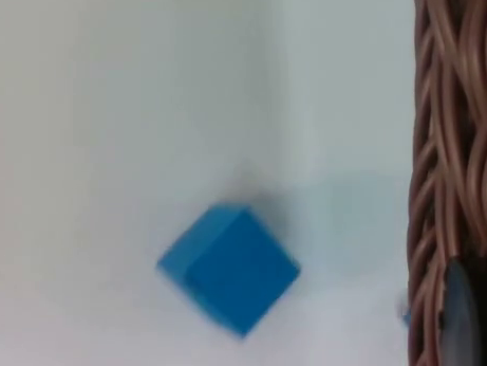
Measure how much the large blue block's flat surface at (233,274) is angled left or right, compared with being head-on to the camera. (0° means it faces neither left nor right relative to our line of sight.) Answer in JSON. {"direction": "right", "degrees": 21}
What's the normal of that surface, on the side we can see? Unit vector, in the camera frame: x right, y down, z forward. x=0.37, y=0.00, z=-0.93
